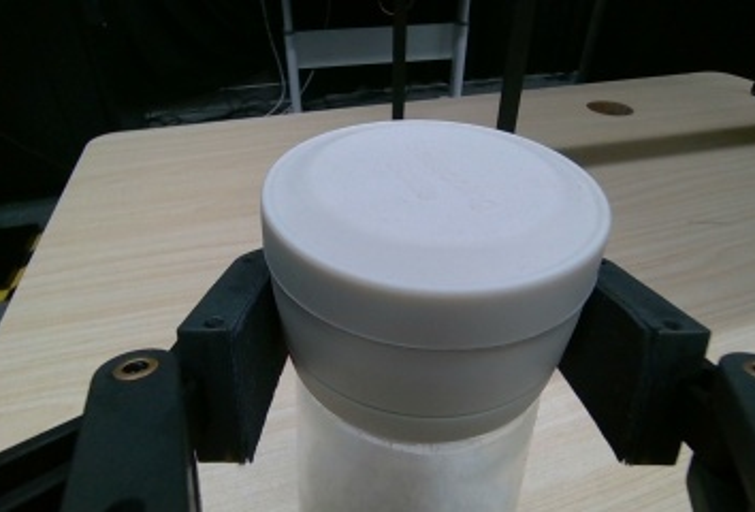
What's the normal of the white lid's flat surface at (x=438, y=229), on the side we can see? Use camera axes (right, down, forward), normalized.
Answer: x=0.02, y=-0.77, z=-0.64
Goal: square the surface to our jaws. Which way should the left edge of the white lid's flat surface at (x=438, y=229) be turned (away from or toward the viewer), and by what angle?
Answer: turn it away from the viewer by 1°
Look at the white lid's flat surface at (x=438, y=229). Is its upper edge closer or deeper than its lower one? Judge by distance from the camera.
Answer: deeper
